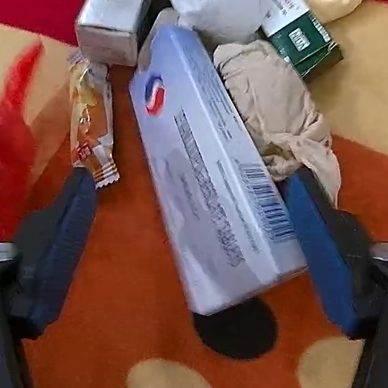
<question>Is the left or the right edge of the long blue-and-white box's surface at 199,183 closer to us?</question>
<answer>right</answer>
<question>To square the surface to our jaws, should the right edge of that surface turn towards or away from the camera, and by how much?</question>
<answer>turn it 51° away from the camera</answer>
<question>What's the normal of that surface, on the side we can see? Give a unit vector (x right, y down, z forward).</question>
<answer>[-0.76, 0.04, -0.65]</answer>
